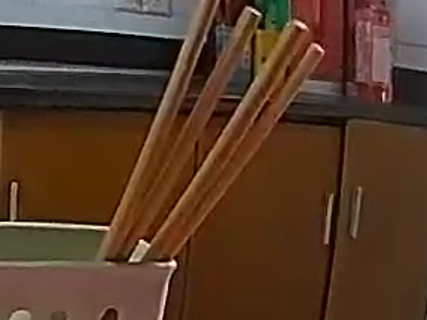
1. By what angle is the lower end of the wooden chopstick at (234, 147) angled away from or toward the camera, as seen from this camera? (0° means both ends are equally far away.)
away by 8 deg
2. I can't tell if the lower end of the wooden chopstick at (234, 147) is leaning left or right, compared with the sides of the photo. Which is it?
left
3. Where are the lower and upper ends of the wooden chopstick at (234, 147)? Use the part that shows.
(152, 261) and (311, 30)
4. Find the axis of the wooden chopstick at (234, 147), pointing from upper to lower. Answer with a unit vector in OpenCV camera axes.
(-0.60, 0.79, 0.16)
